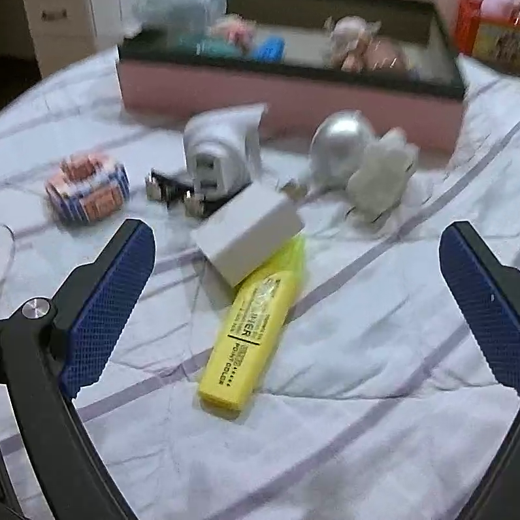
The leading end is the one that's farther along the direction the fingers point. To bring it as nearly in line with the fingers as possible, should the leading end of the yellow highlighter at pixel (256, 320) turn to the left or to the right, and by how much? turn it 20 deg to the left
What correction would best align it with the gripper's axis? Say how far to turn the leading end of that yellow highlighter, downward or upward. turn it 19 deg downward
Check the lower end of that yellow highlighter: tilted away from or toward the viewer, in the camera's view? toward the viewer
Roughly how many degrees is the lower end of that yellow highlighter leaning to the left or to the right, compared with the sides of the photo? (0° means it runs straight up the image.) 26 deg to the left
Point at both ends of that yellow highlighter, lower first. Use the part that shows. (214, 405) and (297, 233)
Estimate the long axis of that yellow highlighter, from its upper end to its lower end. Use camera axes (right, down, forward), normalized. x=-0.38, y=0.76, z=-0.53
